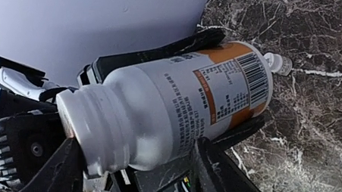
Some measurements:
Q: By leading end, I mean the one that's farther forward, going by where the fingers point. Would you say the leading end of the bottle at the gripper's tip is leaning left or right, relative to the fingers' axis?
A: right
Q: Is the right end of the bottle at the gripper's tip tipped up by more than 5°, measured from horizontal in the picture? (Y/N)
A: Y
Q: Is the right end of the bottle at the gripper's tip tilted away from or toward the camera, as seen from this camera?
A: away
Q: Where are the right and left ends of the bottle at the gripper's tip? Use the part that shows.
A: x=269, y=67 and x=66, y=139
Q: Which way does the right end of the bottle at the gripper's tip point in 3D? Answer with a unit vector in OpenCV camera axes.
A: [0.85, -0.29, 0.45]
